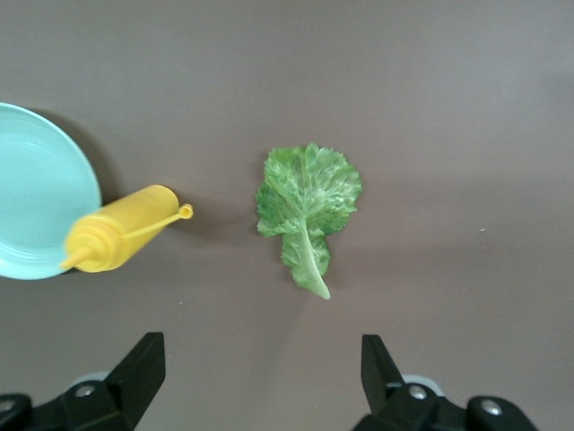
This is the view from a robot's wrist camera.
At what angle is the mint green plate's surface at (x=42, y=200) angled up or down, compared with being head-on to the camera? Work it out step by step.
Normal (right, down, forward): [-0.04, 0.26, -0.96]
Result: 16 degrees down

